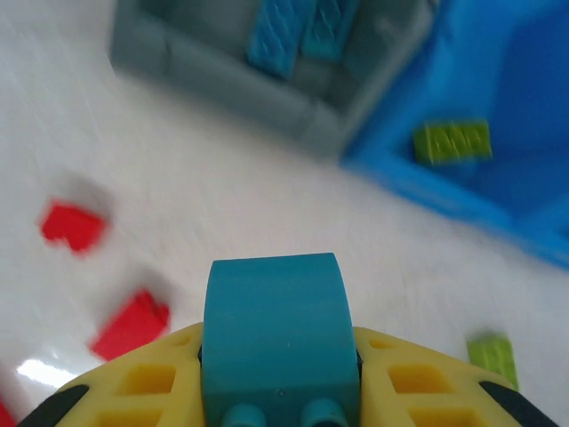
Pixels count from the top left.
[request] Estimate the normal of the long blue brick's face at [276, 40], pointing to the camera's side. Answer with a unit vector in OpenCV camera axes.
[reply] (0.20, 0.00, -0.98)
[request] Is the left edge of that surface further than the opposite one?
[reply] nope
